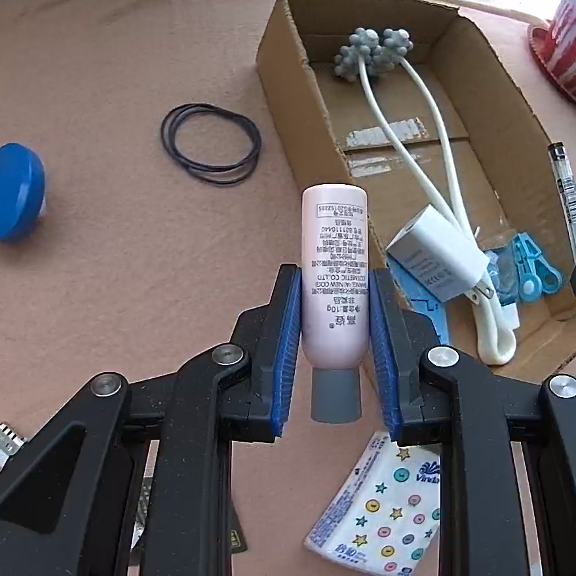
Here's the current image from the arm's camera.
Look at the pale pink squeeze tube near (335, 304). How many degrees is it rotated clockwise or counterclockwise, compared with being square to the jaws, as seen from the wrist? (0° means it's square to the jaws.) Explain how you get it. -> Ends: upper (335, 183); lower (335, 424)
Axis, lower to upper (right, down, forward): x=0.02, y=-1.00, z=-0.01
Fingers: x=0.09, y=-0.53, z=0.84
Result: 0 deg
